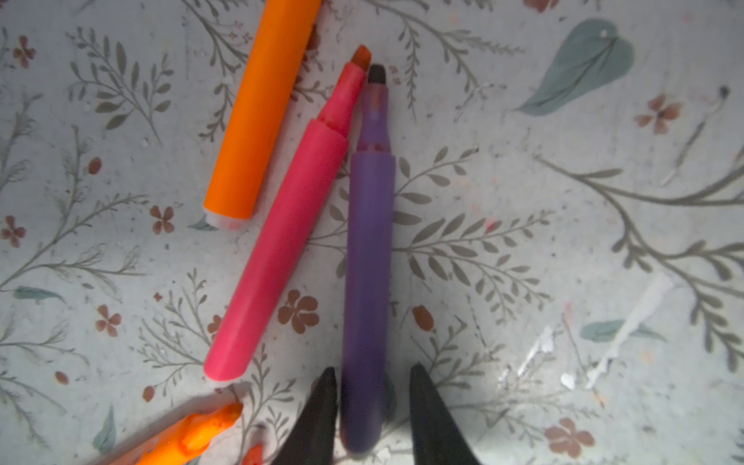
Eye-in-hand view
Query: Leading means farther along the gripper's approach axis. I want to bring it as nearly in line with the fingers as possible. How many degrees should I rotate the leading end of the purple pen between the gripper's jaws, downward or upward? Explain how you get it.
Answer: Ends: upper (x=377, y=64); lower (x=360, y=456)
Axis, lower to upper (right, down, forward): [0.04, -1.00, -0.06]
Fingers: [-0.01, -0.45, 0.89]
Result: turn it 67° downward
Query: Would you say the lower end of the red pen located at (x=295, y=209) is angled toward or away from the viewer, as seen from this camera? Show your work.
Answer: Ends: lower (x=220, y=381); upper (x=366, y=48)
Axis, upper to lower (right, down, forward): [-0.46, 0.88, 0.14]
Result: away from the viewer
